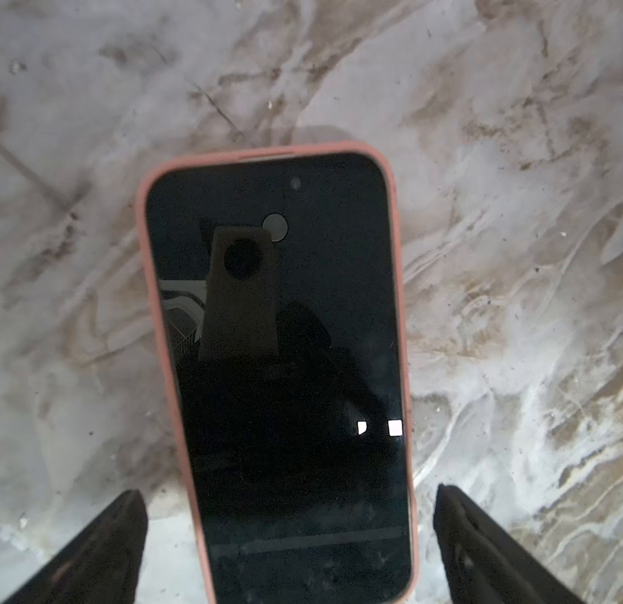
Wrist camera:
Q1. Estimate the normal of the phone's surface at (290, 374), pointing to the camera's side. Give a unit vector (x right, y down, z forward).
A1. (0.20, 0.13, -0.97)

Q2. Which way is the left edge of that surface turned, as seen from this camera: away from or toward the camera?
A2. Toward

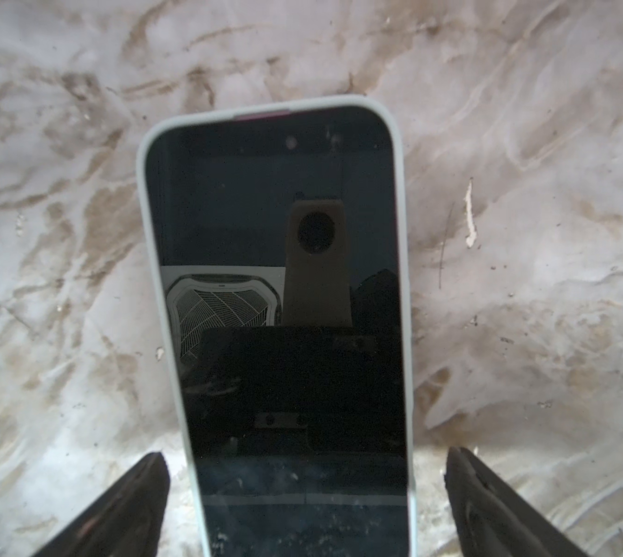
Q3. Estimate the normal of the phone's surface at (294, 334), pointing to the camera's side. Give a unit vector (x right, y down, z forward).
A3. (-0.01, 0.09, -1.00)

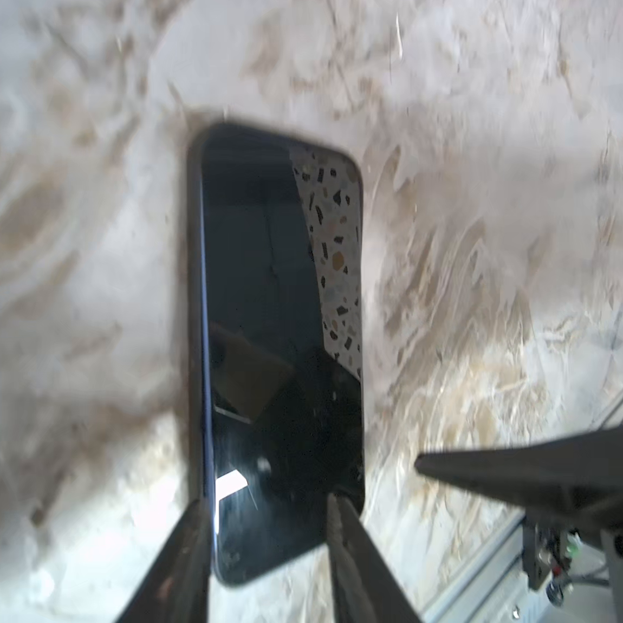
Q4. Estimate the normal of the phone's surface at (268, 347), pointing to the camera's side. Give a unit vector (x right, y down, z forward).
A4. (0.64, 0.06, -0.77)

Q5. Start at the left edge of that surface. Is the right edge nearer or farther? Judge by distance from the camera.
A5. Farther

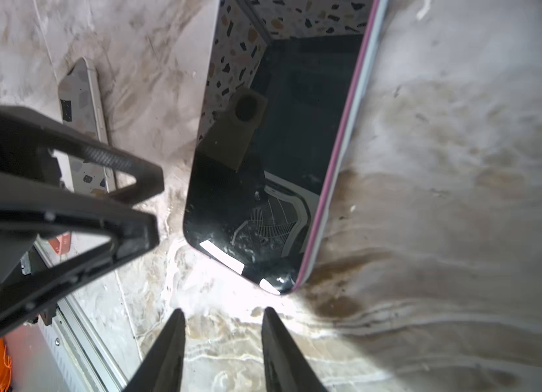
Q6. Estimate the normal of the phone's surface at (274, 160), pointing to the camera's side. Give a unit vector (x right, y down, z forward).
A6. (-0.33, 0.02, -0.94)

